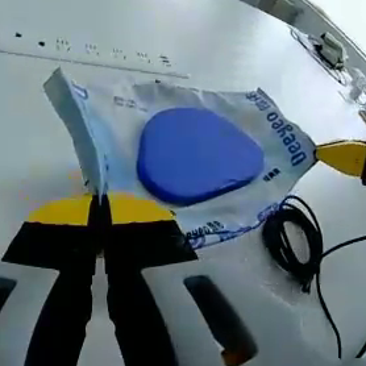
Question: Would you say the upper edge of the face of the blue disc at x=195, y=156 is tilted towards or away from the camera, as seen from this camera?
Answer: away from the camera

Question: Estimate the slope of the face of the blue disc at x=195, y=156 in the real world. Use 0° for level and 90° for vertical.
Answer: 7°

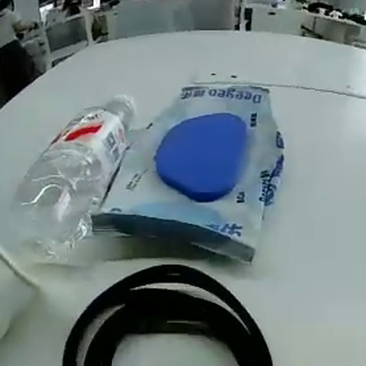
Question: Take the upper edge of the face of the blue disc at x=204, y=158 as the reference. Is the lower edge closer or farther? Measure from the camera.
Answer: closer

